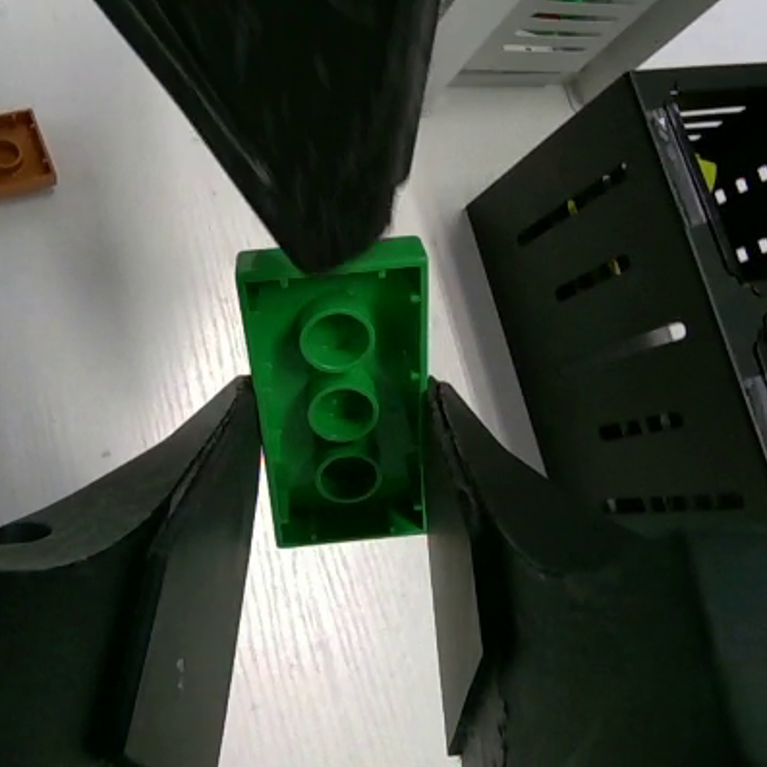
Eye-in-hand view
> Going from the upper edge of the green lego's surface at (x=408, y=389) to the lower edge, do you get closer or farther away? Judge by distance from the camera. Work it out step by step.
Normal (right, down, forward): [0.13, 0.53, -0.84]
Result: Farther away
